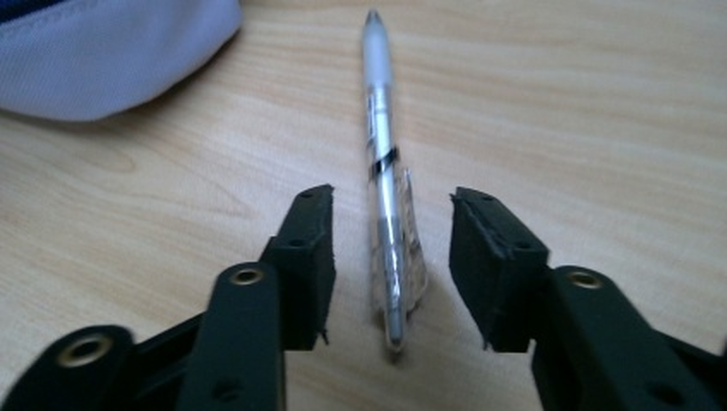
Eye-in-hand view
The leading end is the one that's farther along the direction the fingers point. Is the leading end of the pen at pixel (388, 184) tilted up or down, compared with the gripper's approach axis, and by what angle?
Up by 44°

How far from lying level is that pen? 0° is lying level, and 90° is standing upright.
2°

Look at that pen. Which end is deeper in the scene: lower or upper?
Upper

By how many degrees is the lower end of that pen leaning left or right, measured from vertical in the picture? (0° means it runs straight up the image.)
Right by 6°

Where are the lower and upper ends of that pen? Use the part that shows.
(406, 351) and (369, 11)

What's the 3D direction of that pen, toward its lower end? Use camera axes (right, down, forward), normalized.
(0.06, 0.88, -0.46)

